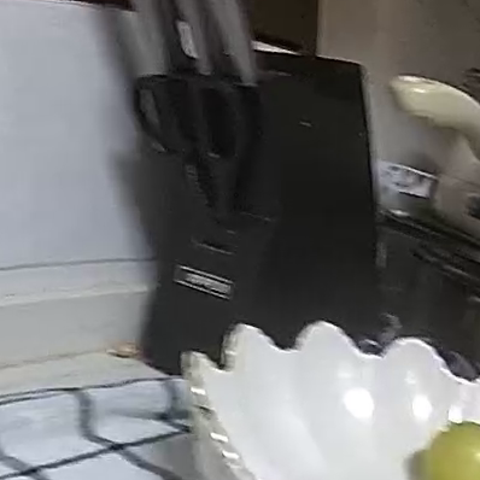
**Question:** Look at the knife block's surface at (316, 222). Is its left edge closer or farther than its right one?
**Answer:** closer

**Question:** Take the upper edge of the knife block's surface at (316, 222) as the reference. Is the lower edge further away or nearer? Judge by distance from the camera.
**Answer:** further away

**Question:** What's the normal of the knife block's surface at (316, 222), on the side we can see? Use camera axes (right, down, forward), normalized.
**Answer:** x=0.73, y=0.19, z=-0.66

